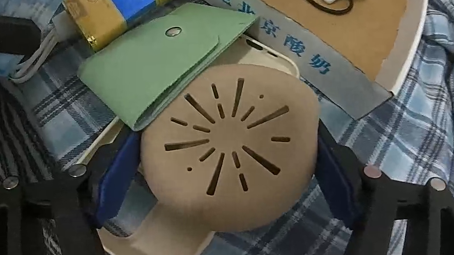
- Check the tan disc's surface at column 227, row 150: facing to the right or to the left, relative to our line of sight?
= left
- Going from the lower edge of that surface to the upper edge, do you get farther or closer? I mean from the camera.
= farther
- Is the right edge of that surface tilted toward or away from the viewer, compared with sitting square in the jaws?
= toward
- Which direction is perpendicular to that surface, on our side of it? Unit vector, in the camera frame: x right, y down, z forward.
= x=-0.17, y=-0.42, z=-0.89
